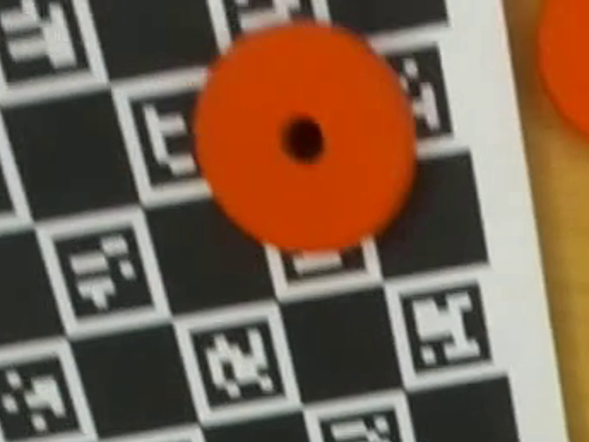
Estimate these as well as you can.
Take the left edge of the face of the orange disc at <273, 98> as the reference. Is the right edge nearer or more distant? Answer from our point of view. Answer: nearer
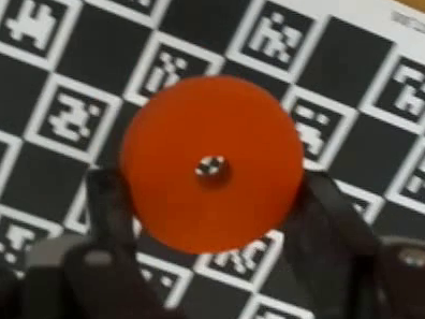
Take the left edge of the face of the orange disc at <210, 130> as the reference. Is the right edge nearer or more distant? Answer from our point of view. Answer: more distant
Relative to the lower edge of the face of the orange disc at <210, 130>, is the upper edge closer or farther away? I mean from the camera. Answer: closer
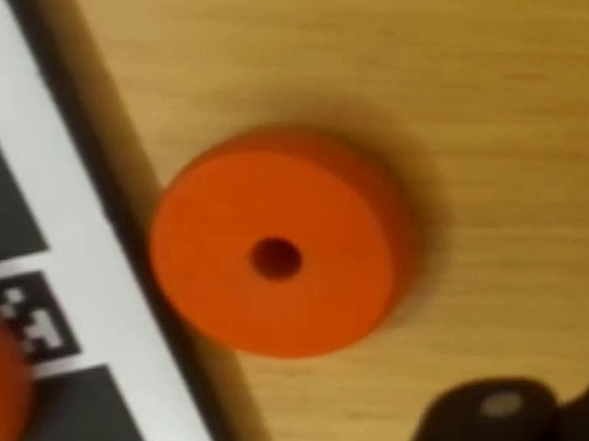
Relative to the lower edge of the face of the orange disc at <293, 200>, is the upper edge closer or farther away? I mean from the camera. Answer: closer
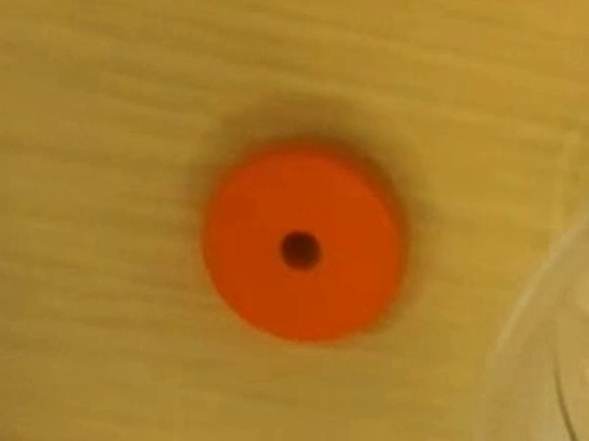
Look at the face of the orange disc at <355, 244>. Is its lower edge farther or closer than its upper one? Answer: farther
